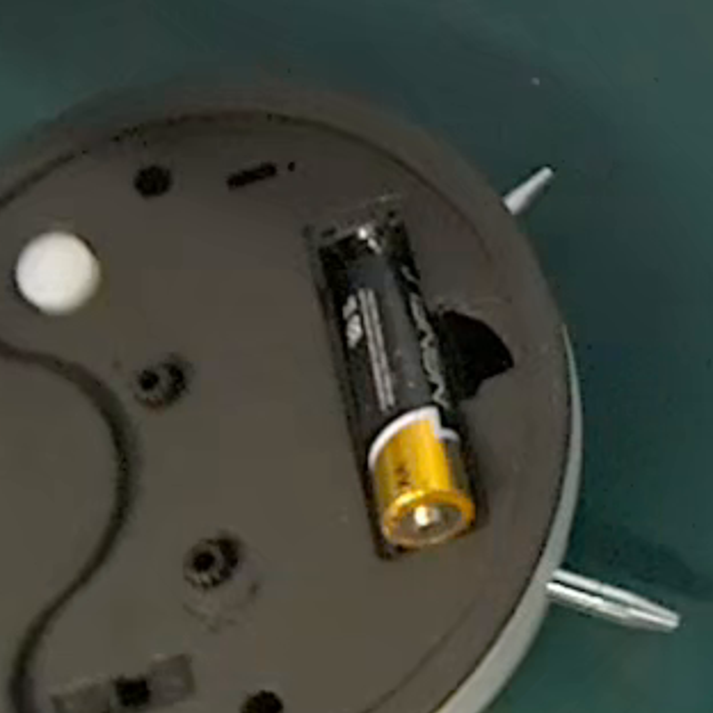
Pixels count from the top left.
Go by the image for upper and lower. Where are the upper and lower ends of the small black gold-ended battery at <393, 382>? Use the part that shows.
<352, 216> and <435, 546>

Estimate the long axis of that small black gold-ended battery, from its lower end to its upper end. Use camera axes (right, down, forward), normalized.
[-0.21, -0.85, 0.48]

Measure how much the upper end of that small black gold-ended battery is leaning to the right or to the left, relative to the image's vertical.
Left by 14 deg.

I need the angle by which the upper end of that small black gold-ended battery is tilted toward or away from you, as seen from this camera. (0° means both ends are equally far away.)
Away by 28 deg.

